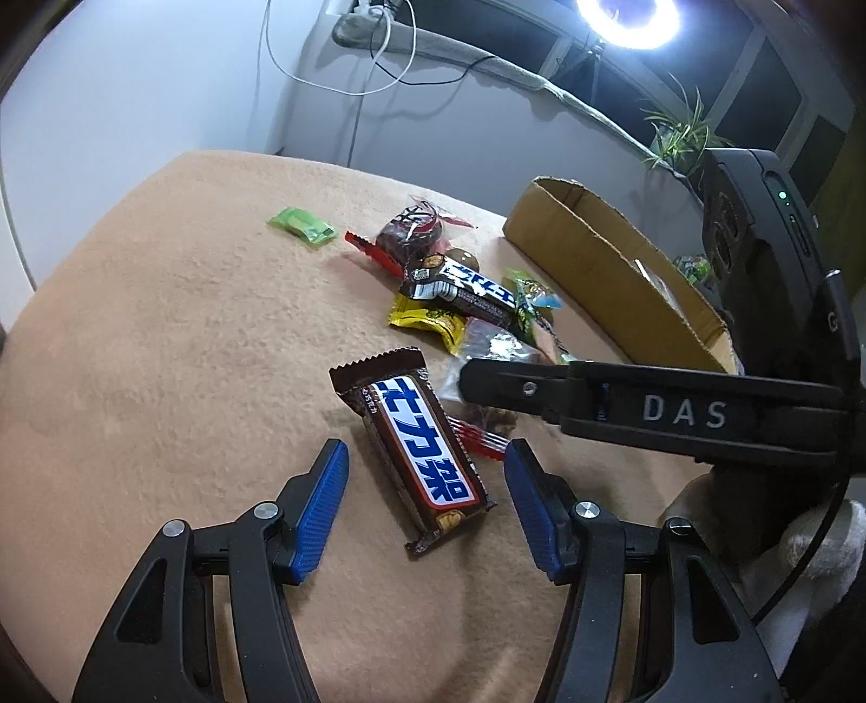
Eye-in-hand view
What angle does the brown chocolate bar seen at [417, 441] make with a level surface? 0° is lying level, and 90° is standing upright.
8°
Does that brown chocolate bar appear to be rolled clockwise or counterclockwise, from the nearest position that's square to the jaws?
CCW
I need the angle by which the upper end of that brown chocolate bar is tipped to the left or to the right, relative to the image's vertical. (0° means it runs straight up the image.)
left by 27°
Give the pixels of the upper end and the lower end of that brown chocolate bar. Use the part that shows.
[372, 348] and [465, 532]
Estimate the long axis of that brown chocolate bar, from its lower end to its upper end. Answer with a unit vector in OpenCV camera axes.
[-0.45, -0.84, 0.29]
